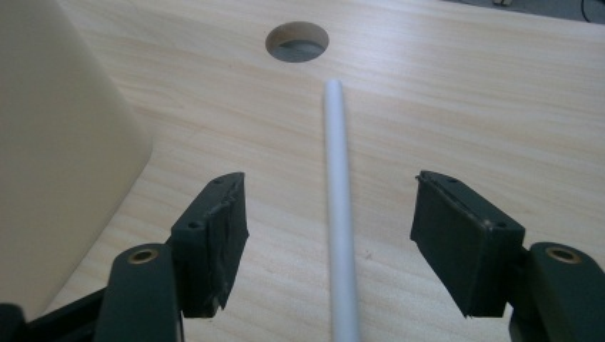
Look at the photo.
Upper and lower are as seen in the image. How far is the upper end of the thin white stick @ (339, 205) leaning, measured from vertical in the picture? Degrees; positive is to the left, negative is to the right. 3
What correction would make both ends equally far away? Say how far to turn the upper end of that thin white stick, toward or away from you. turn it toward me by 26°
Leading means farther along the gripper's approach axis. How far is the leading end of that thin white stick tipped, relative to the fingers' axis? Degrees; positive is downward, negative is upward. -44
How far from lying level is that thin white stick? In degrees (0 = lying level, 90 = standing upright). 1°
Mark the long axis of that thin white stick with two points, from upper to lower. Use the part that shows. (333, 80) and (345, 341)
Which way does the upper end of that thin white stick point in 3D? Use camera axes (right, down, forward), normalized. x=0.01, y=-0.88, z=0.47
